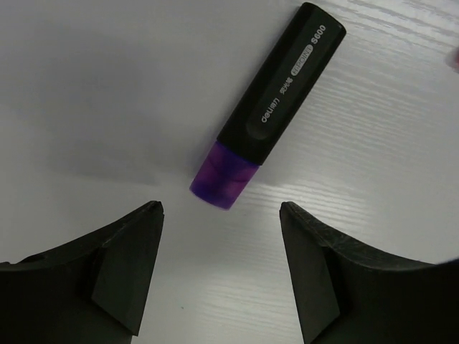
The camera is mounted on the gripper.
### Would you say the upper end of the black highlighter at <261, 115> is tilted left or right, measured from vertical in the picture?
right

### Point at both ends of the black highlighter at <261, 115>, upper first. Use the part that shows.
<328, 13> and <204, 201>

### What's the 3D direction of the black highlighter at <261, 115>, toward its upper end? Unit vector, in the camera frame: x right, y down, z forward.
x=0.53, y=-0.80, z=-0.28

